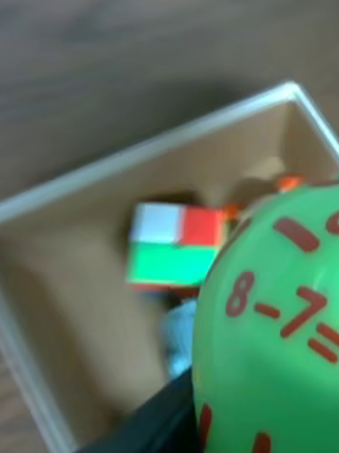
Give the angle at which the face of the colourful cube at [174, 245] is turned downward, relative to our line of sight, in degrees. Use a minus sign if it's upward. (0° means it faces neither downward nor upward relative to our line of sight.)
-12
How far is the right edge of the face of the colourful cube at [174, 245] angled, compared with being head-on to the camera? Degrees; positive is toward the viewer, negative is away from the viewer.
6
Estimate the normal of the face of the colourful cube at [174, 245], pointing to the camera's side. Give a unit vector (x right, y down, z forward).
[-0.12, -0.25, -0.96]
